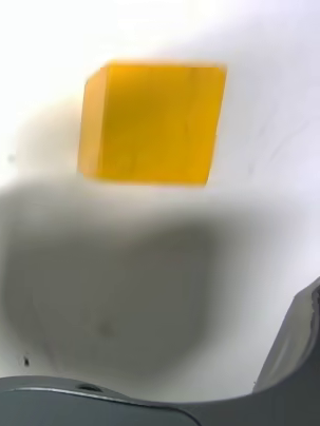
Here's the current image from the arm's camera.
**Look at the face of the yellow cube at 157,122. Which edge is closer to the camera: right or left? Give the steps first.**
Normal (right, down, forward): (0.32, 0.15, -0.93)
Result: Left.

